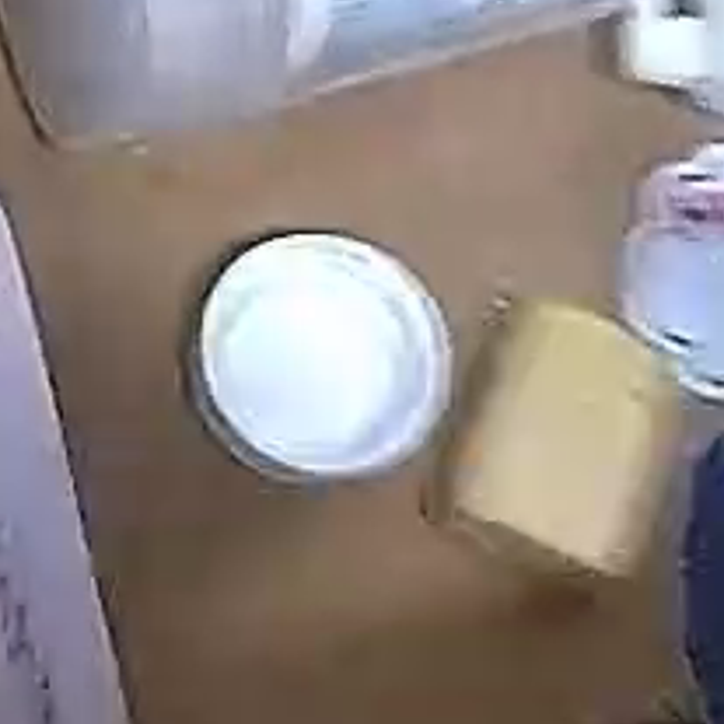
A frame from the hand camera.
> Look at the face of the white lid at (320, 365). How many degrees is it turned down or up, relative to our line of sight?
13 degrees up
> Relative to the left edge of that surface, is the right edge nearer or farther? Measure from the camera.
Farther
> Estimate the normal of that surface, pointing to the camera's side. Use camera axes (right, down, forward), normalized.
x=0.35, y=-0.22, z=-0.91
